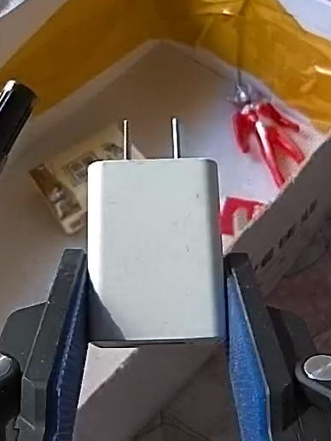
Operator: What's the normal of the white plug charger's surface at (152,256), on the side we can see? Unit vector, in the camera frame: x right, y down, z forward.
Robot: (0.04, -0.22, -0.97)
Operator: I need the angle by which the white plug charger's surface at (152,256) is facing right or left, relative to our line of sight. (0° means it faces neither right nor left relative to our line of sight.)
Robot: Right by 1°
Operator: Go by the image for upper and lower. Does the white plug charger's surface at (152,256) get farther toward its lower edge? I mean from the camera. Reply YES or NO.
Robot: NO
